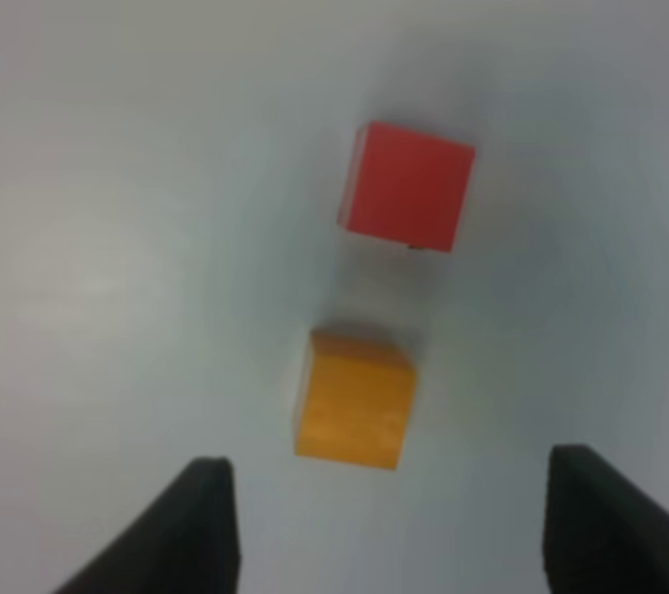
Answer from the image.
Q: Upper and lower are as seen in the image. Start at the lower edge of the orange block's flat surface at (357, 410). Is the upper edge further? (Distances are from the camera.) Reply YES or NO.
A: NO
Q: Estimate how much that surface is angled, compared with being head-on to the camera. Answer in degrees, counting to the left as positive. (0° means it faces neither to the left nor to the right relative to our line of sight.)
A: -8
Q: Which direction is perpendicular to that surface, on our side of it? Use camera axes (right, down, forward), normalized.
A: [0.10, 0.15, -0.98]
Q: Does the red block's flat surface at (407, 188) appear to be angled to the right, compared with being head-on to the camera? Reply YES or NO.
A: YES
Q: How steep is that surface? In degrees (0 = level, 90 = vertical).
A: 1°.
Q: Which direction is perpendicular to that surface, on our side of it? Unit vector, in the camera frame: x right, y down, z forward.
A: [0.09, 0.14, -0.99]
